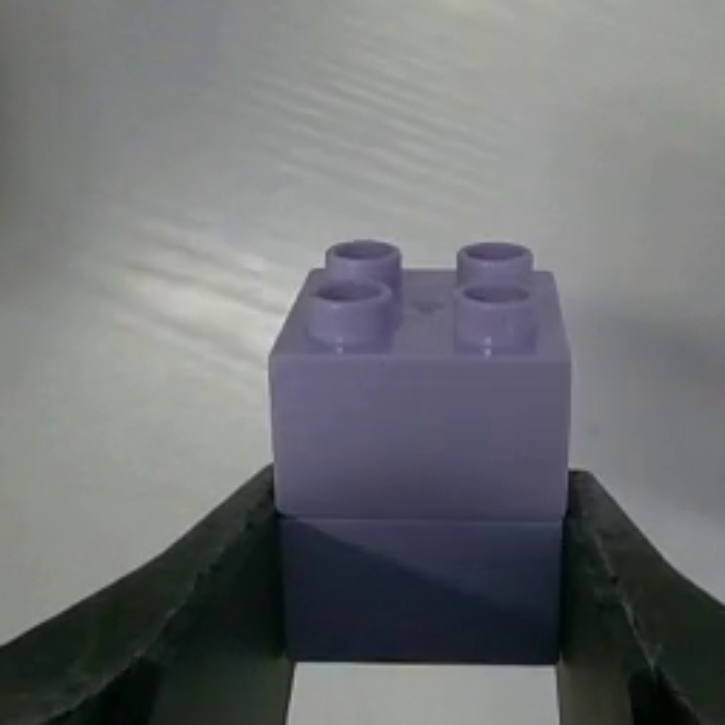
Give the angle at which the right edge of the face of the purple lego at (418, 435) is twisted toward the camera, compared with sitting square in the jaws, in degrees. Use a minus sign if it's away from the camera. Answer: 2
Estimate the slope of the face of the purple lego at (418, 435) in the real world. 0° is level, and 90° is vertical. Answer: 7°
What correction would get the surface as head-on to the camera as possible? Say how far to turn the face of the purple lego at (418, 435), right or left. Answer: Turn it right by 6°
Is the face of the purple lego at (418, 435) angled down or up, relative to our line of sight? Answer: Down
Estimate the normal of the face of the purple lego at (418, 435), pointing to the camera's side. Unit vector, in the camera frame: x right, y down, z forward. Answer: (-0.14, 0.31, -0.94)
